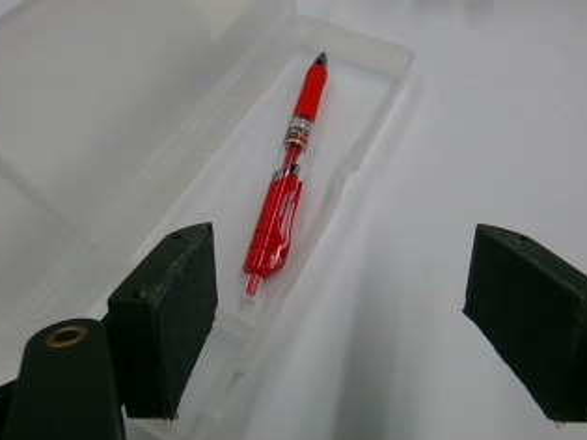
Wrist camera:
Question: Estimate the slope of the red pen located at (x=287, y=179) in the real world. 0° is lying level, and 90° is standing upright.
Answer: 0°.

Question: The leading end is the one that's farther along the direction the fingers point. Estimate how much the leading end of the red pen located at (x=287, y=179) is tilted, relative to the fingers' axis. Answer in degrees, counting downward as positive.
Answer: -43

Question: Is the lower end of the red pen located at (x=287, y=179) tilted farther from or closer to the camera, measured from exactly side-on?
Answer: Closer.

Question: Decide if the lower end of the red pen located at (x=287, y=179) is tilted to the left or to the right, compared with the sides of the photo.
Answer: Left.

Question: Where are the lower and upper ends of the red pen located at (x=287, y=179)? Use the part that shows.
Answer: (x=253, y=300) and (x=322, y=52)

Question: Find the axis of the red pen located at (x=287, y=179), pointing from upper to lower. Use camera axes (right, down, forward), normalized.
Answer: (-0.21, 0.85, -0.49)

